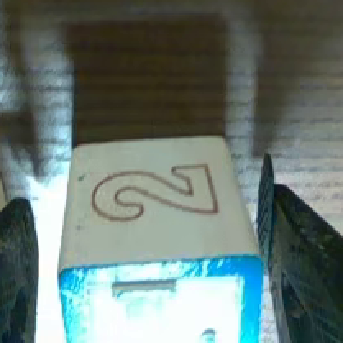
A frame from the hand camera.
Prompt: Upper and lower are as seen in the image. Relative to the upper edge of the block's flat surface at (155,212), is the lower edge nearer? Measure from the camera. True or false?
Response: True

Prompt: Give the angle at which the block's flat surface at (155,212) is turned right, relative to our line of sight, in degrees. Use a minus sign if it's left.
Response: -3

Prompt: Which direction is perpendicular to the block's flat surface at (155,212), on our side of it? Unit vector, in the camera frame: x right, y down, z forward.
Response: (-0.02, -0.75, -0.66)

